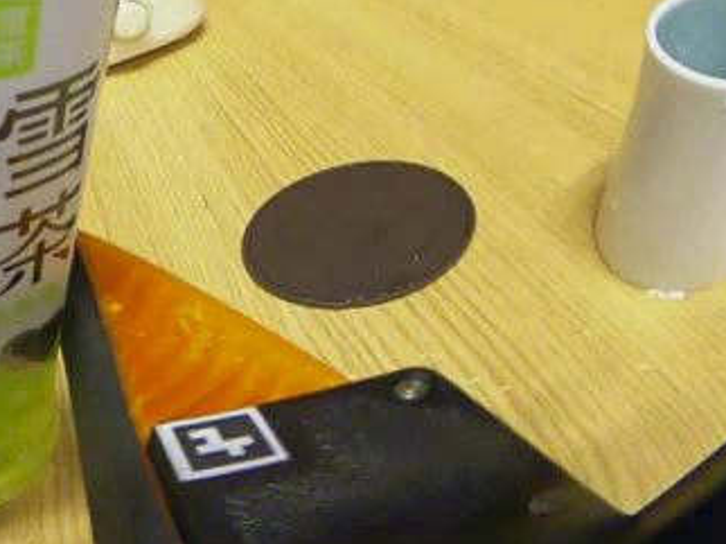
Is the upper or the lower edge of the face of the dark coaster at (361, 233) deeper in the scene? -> upper
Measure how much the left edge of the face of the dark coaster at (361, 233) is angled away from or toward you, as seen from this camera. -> 6 degrees away
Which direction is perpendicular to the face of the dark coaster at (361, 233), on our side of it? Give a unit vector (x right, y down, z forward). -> [-0.05, -0.66, -0.75]
